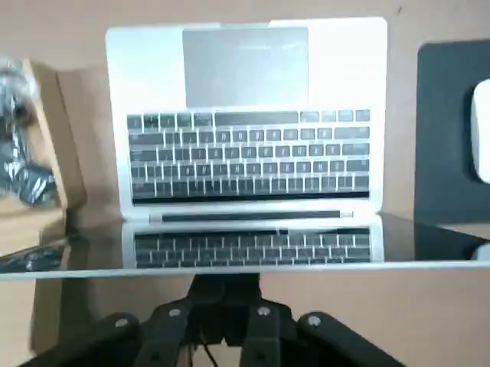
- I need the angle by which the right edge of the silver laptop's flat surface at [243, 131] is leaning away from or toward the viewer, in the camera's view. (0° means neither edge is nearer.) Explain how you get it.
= Normal (right, down, forward): (-0.02, 0.13, -0.99)
Result: 2 degrees toward.
